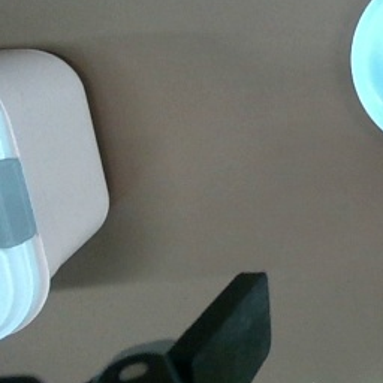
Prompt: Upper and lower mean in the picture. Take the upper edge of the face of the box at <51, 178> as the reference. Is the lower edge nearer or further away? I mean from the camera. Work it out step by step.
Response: Normal (right, down, forward): [0.96, -0.11, -0.24]
Result: nearer

